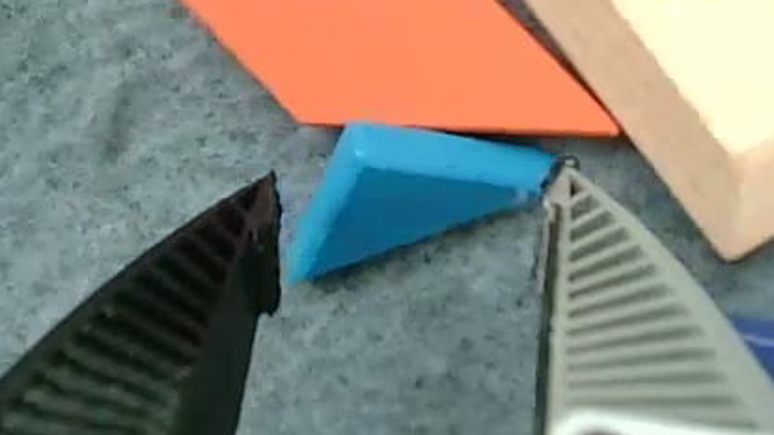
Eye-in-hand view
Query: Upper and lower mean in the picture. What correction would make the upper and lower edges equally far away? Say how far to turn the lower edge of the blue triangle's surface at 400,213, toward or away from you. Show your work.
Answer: Normal (right, down, forward): (0.11, 0.72, -0.69)
Result: Turn it toward me by 46 degrees.
